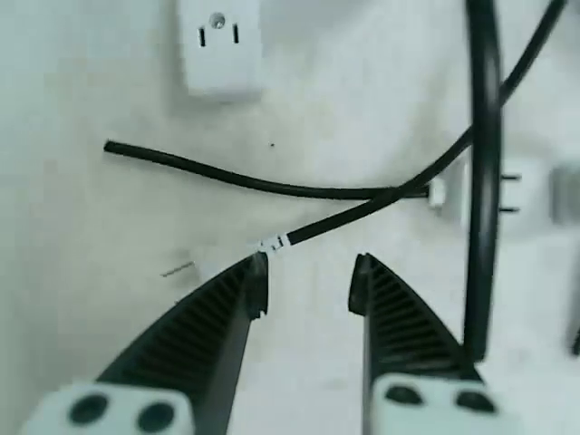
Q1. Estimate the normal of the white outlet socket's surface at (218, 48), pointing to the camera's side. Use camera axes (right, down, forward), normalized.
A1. x=-0.04, y=0.09, z=-0.99

